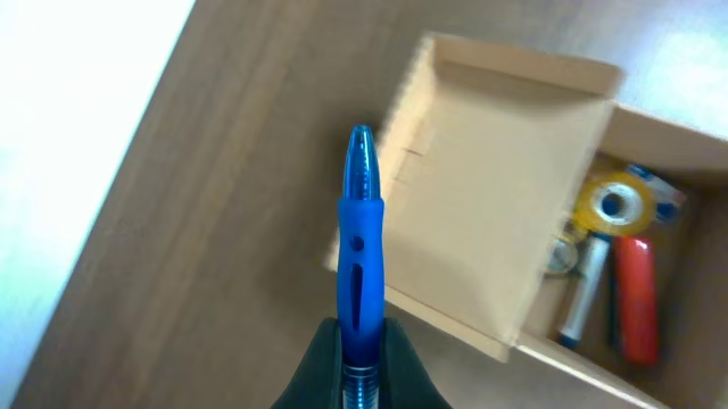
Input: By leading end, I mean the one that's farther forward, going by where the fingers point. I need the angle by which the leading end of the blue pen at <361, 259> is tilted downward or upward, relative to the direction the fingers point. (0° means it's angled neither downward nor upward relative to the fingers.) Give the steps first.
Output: Ends: upper <362, 125>; lower <360, 408>
Axis, lower to upper (right, down, forward): [0.01, -1.00, 0.04]
Fingers: [0.00, -0.44, 0.90]
Result: 62 degrees upward
